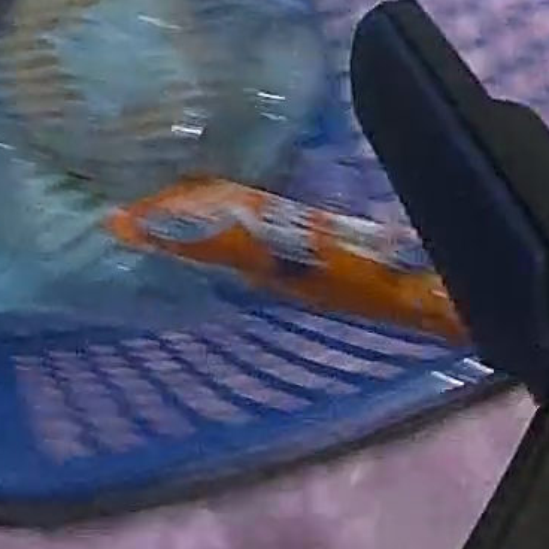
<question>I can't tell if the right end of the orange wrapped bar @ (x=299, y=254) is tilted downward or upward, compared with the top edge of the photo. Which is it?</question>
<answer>down</answer>
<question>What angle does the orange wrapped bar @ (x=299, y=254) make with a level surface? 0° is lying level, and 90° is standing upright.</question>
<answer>40°</answer>
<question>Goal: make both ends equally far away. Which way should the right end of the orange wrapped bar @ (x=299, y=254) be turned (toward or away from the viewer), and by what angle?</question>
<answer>turn it 25° away from the viewer</answer>
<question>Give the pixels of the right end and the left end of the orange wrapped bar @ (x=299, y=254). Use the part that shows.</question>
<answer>(x=480, y=309) and (x=119, y=187)</answer>
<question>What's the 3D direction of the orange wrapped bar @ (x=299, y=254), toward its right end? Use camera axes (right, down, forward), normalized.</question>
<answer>(0.84, 0.35, -0.42)</answer>
